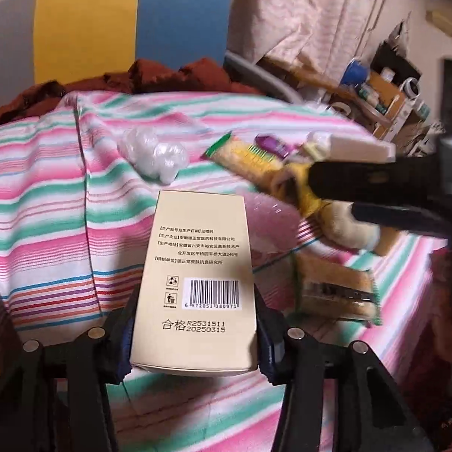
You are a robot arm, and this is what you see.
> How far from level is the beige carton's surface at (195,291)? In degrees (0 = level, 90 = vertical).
9°
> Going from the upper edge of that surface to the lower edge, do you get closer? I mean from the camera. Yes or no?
yes
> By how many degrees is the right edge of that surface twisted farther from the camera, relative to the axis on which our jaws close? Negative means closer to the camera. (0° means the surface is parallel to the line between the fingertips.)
0
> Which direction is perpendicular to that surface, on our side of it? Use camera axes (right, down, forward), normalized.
x=0.11, y=-0.63, z=-0.77
